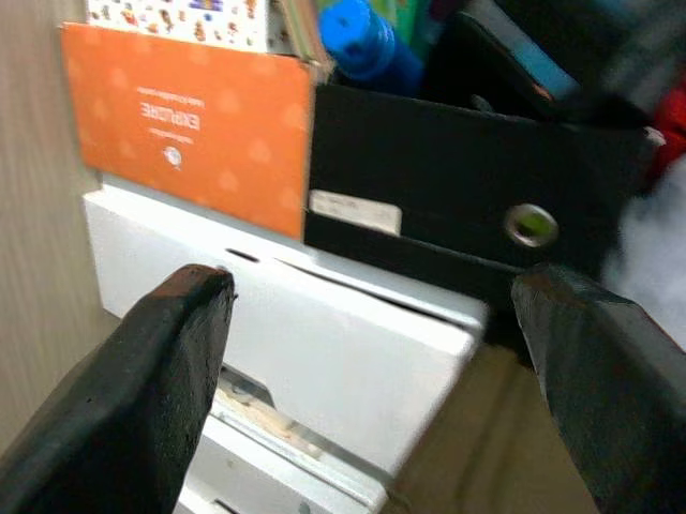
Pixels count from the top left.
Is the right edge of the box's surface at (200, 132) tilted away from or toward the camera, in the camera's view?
toward
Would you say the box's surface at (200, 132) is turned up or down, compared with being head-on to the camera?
down
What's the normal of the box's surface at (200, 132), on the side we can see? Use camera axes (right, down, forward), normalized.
[-0.46, 0.34, -0.82]
